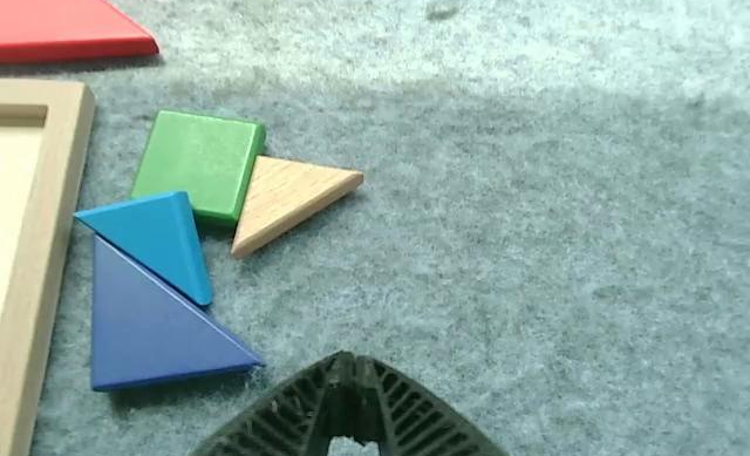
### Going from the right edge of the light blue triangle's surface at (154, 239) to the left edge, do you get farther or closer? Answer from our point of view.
farther

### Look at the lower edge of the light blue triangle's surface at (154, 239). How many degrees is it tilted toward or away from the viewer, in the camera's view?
7° toward

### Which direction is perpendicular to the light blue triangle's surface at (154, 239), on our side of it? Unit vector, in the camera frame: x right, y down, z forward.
(-0.07, -0.13, -0.99)

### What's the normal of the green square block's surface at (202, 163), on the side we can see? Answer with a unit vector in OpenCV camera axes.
(-0.04, -0.38, -0.92)

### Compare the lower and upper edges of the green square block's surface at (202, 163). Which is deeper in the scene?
upper

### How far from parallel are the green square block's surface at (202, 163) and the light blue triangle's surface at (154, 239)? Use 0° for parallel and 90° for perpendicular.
15°

